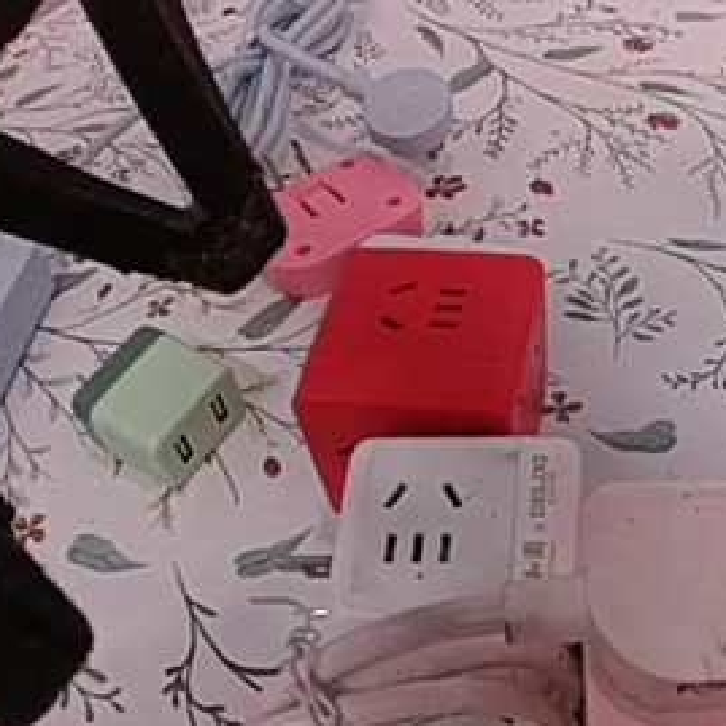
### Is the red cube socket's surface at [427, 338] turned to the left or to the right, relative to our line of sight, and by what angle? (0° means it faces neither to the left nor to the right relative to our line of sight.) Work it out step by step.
Normal (right, down, forward): (-0.18, -0.66, -0.73)
Result: 9 degrees left

